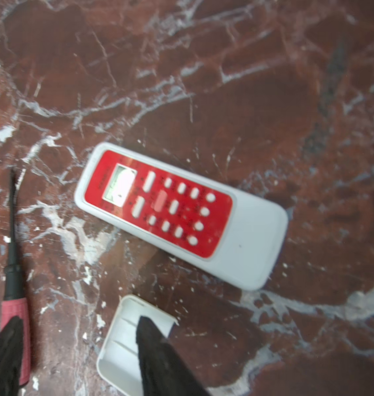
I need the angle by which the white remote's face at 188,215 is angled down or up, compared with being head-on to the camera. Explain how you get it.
Normal (right, down, forward): (0.17, -0.19, -0.97)
Result: up by 7 deg
